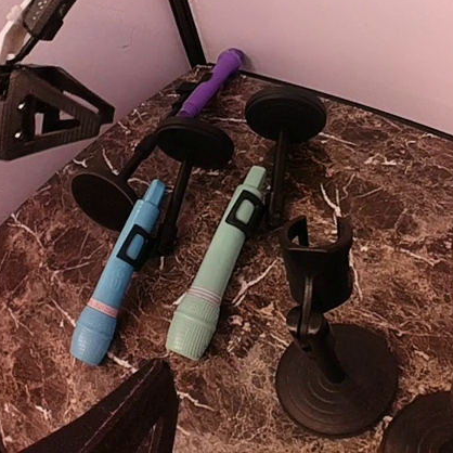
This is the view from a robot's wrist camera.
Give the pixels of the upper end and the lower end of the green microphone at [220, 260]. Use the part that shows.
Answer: [263, 168] and [179, 354]
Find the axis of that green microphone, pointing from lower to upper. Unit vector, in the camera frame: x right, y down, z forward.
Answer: [0.40, -0.83, 0.39]
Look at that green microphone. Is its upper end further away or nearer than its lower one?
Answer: further away
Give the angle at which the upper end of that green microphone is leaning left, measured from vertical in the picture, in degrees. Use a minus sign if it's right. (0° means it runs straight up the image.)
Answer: -24
